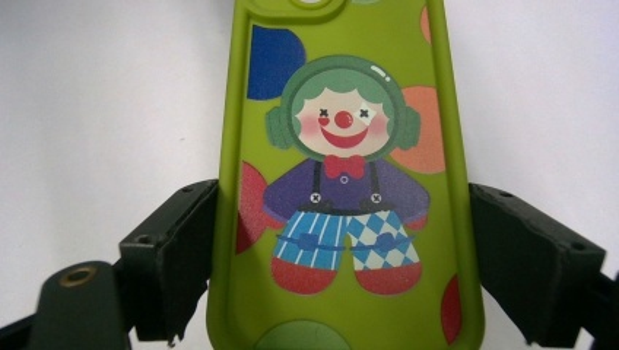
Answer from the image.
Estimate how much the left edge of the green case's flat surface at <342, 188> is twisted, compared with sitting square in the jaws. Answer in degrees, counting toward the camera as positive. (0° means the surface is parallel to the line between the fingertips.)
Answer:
-1
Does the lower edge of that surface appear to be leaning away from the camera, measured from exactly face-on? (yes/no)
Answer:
No.
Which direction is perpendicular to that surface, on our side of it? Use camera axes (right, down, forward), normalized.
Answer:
(0.00, -0.30, -0.95)
